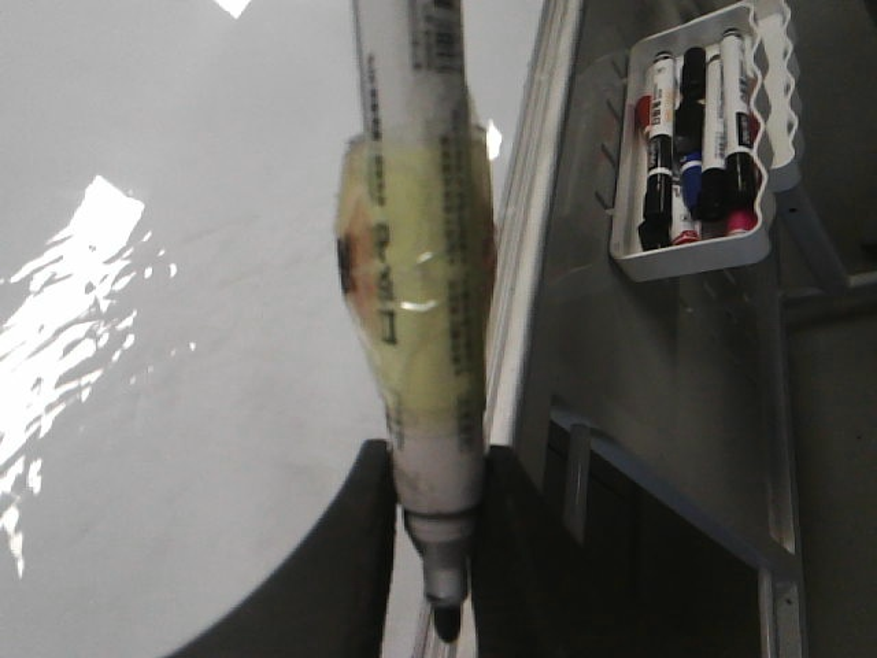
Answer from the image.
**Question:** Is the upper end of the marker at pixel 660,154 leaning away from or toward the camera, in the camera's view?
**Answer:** Away from the camera.

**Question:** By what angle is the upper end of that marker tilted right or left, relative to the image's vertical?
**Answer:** Right by 3 degrees.

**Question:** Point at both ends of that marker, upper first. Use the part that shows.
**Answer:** 665,52 and 655,250

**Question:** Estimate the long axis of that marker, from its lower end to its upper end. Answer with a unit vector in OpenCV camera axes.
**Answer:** x=0.20, y=-0.86, z=0.46

